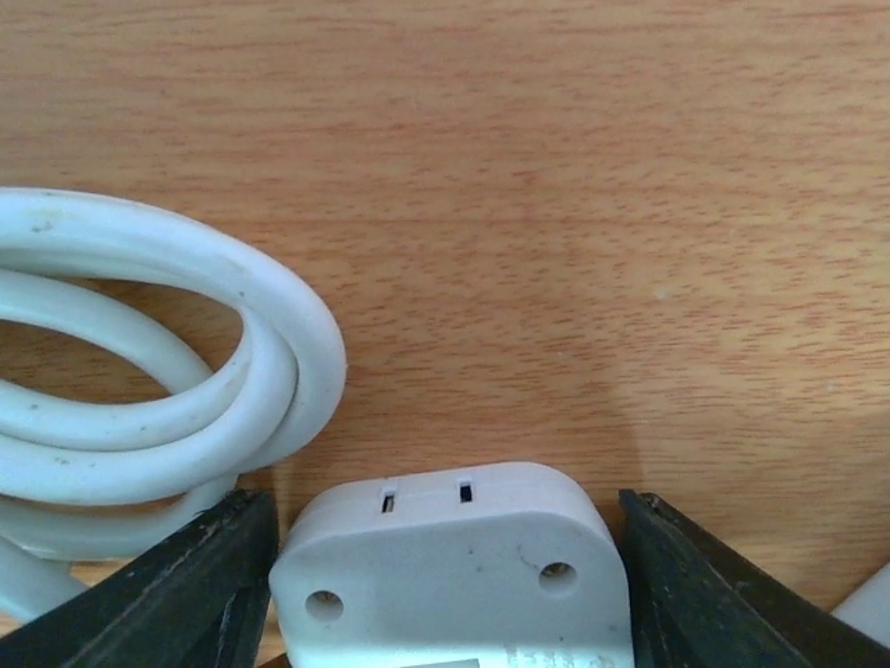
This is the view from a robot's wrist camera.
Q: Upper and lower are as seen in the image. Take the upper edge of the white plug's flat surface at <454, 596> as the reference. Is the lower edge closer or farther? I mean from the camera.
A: Farther
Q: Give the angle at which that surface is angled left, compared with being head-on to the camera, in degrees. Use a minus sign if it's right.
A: -1
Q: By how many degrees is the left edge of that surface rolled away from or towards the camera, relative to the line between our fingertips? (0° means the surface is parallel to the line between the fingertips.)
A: 0°
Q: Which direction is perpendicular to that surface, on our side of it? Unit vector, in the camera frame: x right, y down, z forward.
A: (0.00, 0.19, -0.98)
